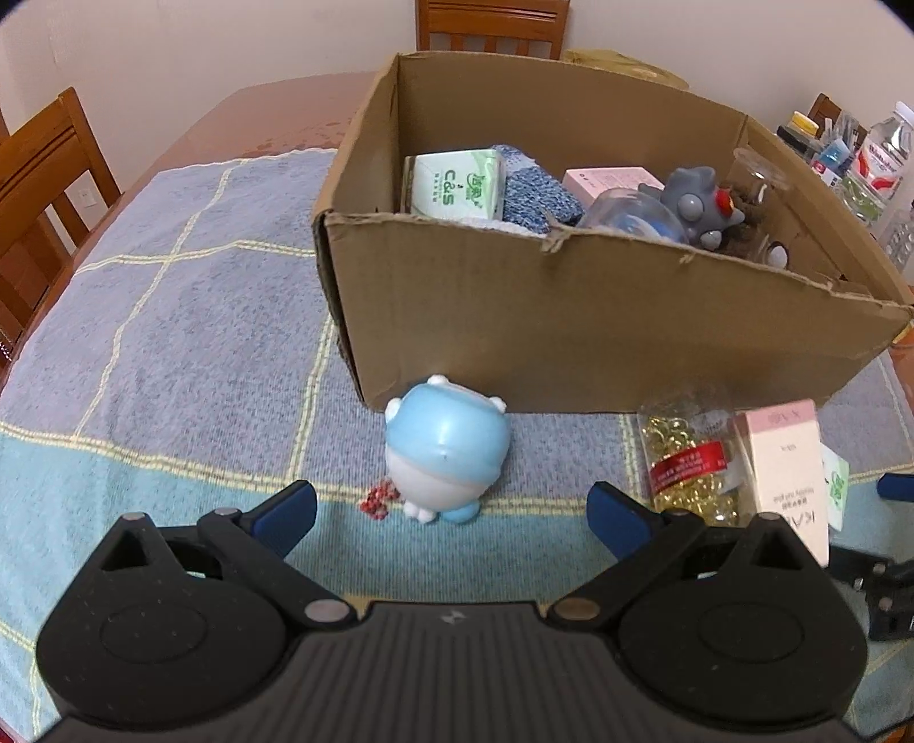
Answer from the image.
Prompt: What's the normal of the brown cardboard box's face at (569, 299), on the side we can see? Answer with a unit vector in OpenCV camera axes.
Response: x=-0.02, y=0.84, z=-0.53

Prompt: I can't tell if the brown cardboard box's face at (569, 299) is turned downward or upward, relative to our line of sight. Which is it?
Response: down

